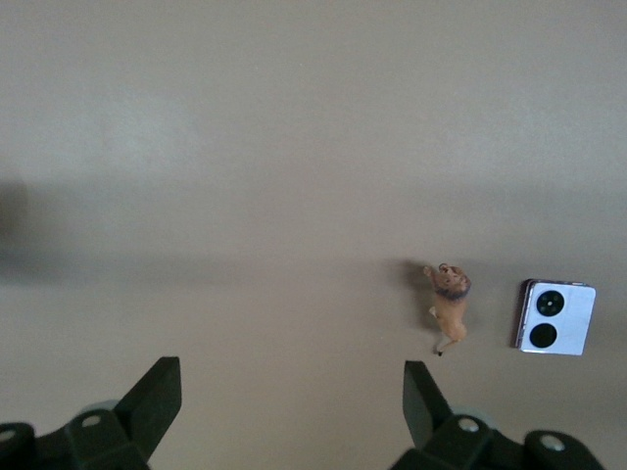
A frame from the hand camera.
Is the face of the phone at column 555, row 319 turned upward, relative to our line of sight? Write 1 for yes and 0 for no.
0
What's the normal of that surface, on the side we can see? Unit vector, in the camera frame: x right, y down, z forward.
[-0.03, 0.17, -0.98]
